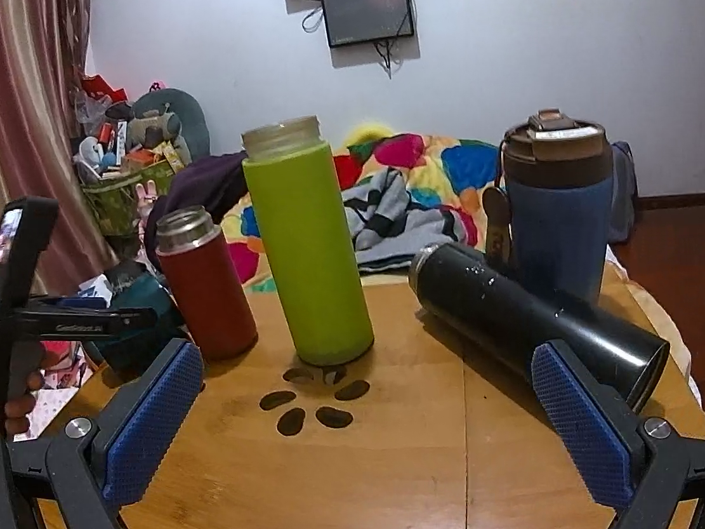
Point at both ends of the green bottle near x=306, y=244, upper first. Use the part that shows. x=281, y=122 and x=334, y=367
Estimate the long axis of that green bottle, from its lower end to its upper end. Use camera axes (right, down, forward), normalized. (-0.16, -0.89, -0.43)
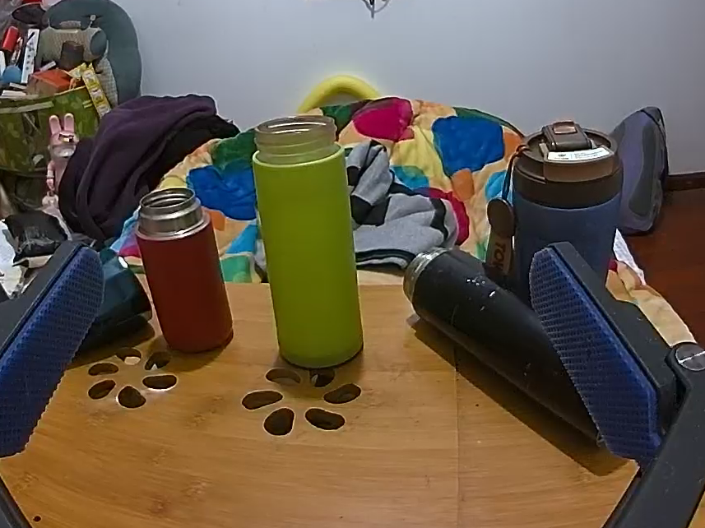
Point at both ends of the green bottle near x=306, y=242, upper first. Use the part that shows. x=291, y=117 and x=323, y=367
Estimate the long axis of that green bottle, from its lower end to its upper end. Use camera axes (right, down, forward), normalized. (-0.08, -0.88, -0.47)
